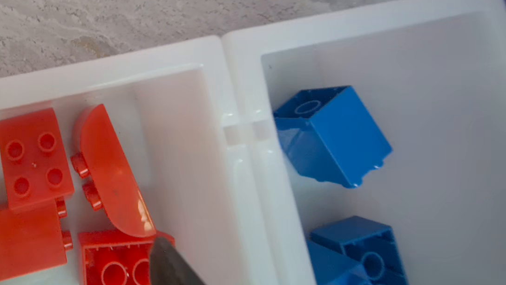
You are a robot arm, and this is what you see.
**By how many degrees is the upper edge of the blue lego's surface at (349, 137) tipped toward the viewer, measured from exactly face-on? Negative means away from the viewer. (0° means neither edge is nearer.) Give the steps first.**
Normal (right, down, forward): x=0.57, y=0.04, z=-0.82
Result: 1

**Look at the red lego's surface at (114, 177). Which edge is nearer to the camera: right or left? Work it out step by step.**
Normal (right, down, forward): x=0.59, y=0.03, z=-0.80
Result: left

